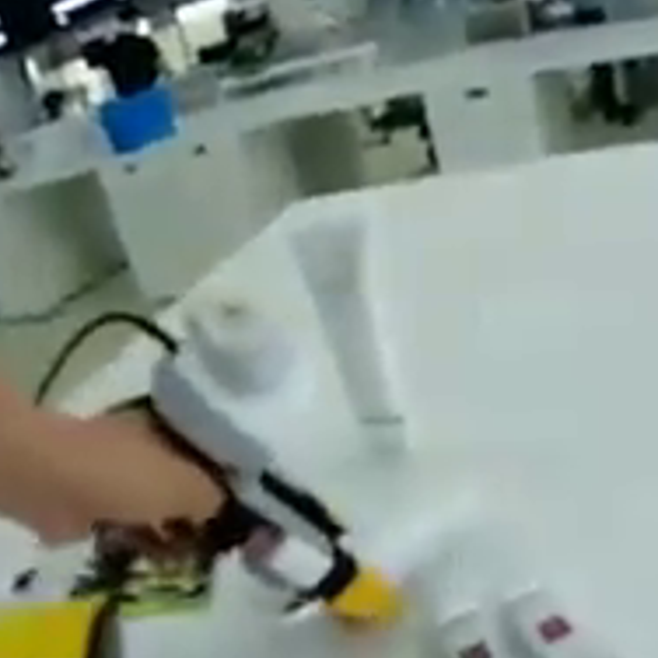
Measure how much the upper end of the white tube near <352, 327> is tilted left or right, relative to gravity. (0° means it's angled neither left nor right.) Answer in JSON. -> {"direction": "right", "degrees": 2}
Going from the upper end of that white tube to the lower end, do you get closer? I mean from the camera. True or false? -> false
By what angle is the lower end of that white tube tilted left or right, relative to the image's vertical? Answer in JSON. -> {"direction": "right", "degrees": 15}
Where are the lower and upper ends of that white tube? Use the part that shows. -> <382, 437> and <324, 217>
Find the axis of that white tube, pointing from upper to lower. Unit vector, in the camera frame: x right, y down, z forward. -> [0.25, 0.90, 0.35]
